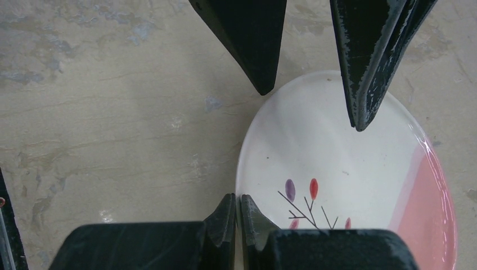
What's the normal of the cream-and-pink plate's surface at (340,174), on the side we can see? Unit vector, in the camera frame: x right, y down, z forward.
[0.31, -0.20, -0.93]
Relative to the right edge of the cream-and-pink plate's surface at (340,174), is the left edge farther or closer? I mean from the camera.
Closer.
